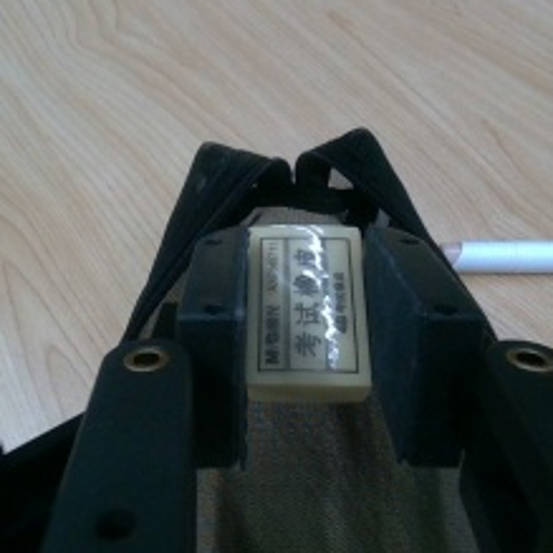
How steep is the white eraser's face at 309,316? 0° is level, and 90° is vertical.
6 degrees.
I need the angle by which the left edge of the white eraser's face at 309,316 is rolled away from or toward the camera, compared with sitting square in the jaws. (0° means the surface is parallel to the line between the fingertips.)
2 degrees toward the camera.
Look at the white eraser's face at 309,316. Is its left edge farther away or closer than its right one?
Closer.
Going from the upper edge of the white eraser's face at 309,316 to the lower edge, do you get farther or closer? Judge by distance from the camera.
Closer.
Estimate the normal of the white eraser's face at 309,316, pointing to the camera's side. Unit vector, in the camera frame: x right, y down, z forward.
[0.08, -0.48, -0.87]
